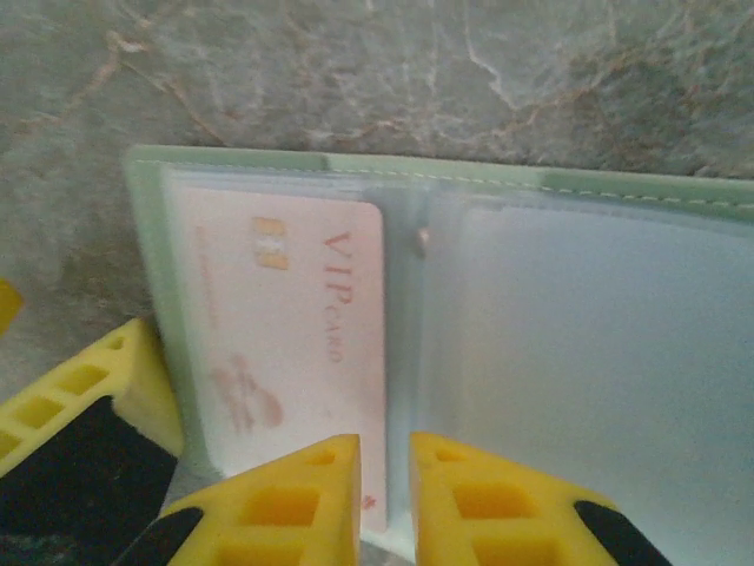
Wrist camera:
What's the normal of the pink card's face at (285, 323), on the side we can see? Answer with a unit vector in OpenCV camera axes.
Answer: (-0.46, 0.30, -0.83)
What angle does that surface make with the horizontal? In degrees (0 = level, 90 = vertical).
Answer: 0°
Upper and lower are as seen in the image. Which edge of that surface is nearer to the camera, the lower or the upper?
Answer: upper
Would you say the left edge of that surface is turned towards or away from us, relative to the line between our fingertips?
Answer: away
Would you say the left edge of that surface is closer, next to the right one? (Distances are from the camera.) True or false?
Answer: false
